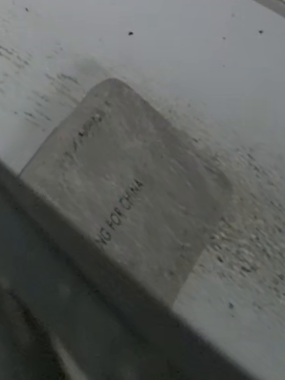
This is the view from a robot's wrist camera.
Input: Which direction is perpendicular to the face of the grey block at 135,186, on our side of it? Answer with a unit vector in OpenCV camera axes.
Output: [0.62, -0.34, -0.71]
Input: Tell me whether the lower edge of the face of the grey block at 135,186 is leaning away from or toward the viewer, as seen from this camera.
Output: Toward
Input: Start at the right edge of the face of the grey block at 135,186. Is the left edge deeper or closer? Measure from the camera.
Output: Closer
